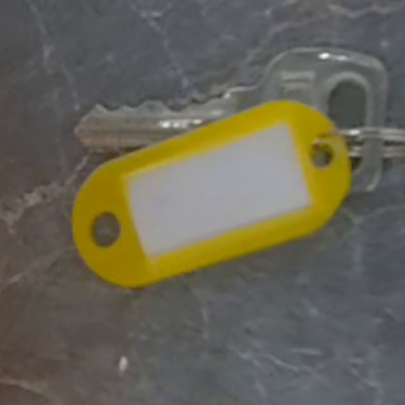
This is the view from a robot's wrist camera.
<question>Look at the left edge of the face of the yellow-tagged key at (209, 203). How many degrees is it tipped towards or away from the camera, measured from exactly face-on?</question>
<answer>15 degrees away from the camera</answer>
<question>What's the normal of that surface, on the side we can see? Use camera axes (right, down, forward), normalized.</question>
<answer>x=-0.26, y=-0.08, z=-0.96</answer>
